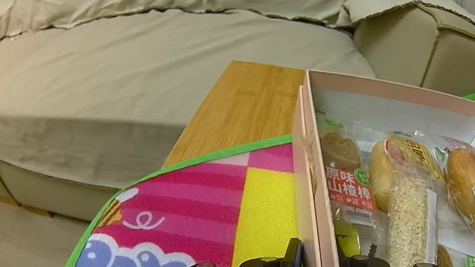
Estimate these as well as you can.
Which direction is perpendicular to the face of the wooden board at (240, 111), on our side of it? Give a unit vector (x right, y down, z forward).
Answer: x=0.01, y=-0.81, z=-0.59
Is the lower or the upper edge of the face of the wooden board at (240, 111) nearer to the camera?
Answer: Lower.
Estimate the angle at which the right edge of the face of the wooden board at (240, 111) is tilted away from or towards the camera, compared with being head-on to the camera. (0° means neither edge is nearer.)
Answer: Away by 3°.
